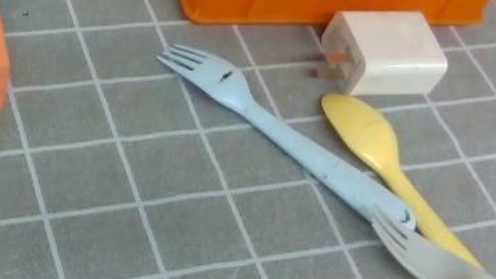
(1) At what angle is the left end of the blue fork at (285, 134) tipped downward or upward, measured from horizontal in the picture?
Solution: Up by 38 degrees.
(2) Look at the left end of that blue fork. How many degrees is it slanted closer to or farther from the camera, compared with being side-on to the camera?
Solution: Farther by 7 degrees.
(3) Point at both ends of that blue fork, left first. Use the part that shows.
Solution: (169, 42) and (409, 232)
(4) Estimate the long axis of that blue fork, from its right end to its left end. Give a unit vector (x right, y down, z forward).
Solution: x=-0.76, y=-0.63, z=0.14
